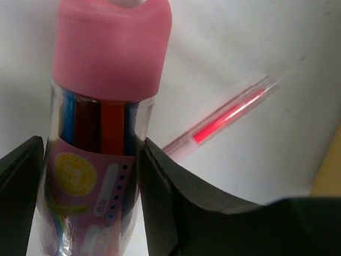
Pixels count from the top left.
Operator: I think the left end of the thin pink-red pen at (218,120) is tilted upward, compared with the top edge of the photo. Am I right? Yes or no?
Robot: No
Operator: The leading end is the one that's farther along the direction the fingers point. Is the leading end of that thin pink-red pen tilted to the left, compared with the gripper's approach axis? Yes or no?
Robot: No
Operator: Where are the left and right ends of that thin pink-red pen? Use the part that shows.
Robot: (167,157) and (275,79)
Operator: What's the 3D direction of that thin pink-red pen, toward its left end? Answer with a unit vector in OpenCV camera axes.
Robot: (-0.79, 0.61, 0.12)
